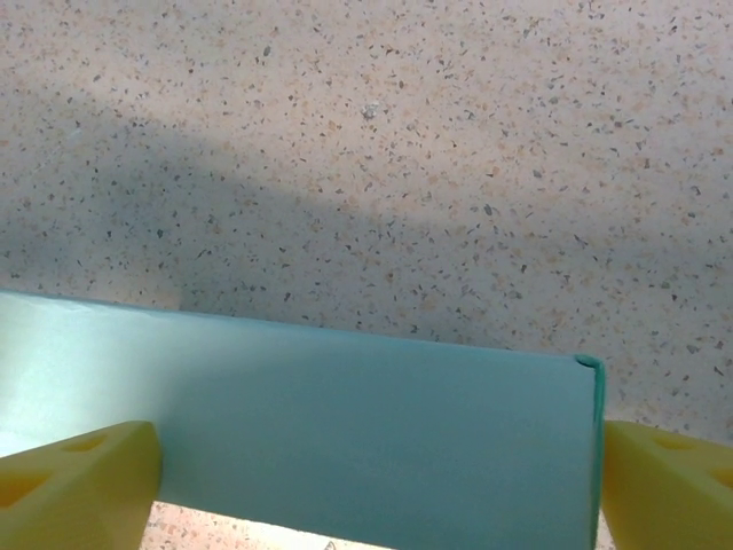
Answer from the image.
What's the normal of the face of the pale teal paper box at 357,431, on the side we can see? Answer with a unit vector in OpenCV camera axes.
x=-0.18, y=-0.20, z=-0.96

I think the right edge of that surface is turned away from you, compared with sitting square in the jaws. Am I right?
No.

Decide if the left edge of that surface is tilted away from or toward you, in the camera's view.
Away.

